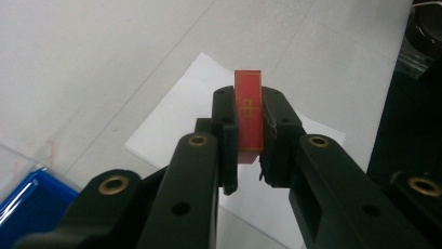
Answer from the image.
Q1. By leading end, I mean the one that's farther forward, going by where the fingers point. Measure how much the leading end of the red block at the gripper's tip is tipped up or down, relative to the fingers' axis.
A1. 63° up

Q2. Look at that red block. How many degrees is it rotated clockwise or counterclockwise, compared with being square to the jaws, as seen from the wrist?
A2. 1° counterclockwise

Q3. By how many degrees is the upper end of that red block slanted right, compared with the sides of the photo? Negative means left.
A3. -2

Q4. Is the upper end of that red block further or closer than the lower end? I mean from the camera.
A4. Further

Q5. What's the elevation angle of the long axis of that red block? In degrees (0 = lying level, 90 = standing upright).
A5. 13°

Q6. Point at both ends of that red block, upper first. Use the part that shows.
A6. (248, 70) and (251, 162)

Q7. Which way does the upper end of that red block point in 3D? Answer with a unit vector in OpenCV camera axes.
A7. (-0.01, -0.98, 0.19)

